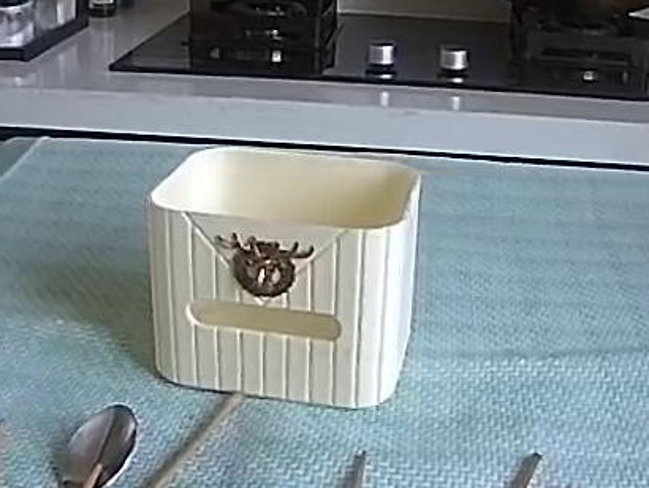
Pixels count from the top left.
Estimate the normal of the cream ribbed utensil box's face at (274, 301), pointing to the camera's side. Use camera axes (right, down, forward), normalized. (-0.19, 0.41, -0.89)
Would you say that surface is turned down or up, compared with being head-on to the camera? Down.
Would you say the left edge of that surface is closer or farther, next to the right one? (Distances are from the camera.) Farther.
